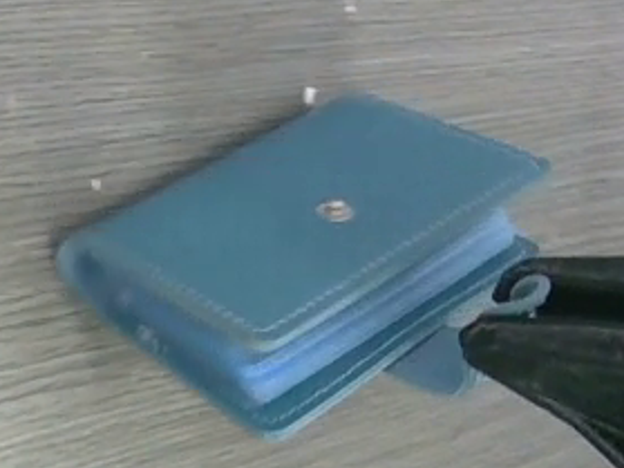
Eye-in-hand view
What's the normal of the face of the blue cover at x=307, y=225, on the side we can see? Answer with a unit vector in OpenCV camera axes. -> x=0.01, y=-0.84, z=-0.55
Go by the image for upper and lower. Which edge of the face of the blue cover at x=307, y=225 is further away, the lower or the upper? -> upper
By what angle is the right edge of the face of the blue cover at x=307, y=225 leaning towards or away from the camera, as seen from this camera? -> 0°
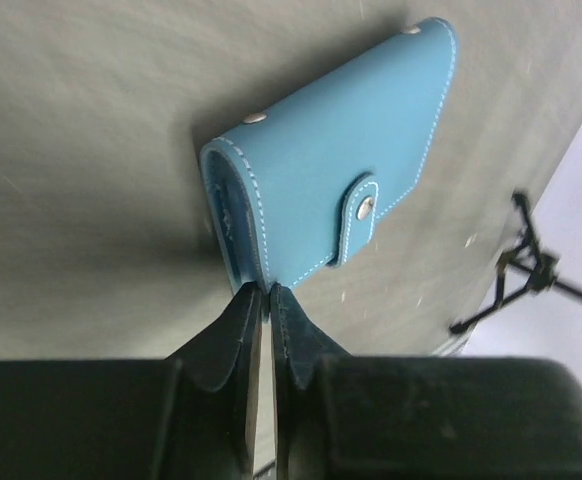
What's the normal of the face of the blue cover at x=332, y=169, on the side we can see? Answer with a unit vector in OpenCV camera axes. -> x=0.73, y=0.48, z=-0.49
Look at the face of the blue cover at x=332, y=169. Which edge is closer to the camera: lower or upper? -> upper
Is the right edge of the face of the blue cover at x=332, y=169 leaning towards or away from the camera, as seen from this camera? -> away
